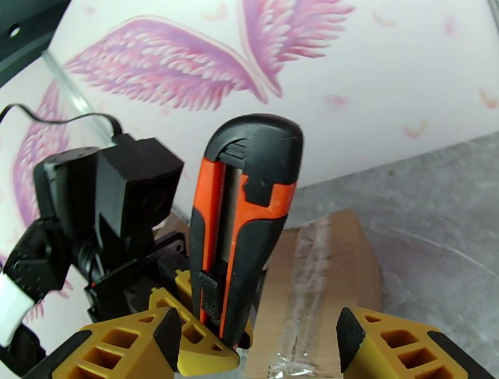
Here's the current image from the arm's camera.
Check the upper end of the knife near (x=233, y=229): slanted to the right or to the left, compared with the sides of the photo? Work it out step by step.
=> Ends: upper (x=261, y=112); lower (x=208, y=343)
Result: Right
